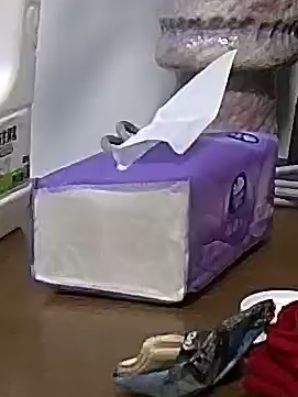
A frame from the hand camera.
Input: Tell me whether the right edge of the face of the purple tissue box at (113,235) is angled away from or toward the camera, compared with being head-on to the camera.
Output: Toward the camera
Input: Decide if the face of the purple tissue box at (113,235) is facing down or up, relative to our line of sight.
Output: Down
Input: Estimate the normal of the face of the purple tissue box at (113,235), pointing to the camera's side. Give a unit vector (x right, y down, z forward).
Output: (-0.45, 0.21, -0.87)
